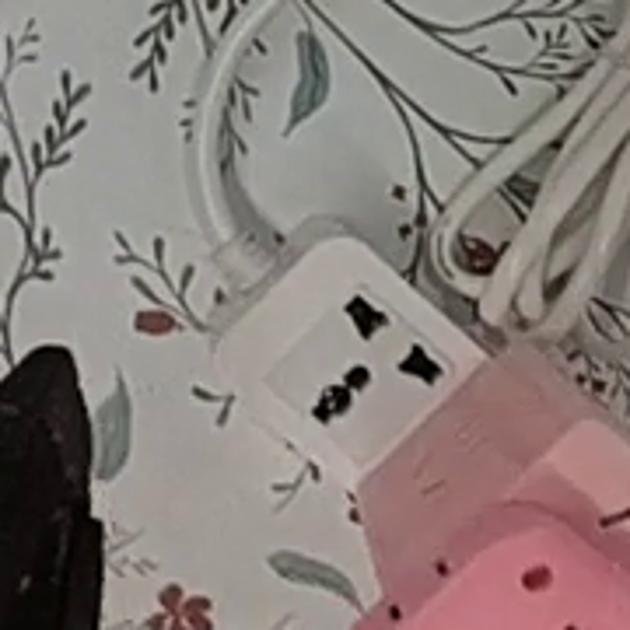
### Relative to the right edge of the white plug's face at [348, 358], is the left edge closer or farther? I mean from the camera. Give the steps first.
Normal (right, down, forward): (0.15, 0.21, -0.97)
Result: closer

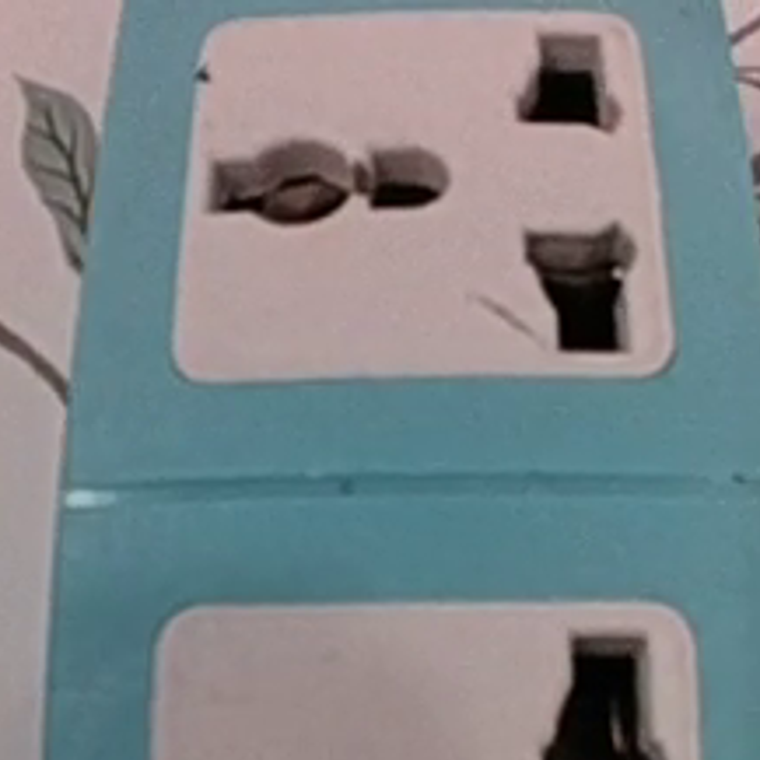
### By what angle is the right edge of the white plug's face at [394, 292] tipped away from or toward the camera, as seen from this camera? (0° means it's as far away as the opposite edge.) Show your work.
Normal (right, down, forward): (-0.05, -0.46, -0.89)
Result: 2 deg toward

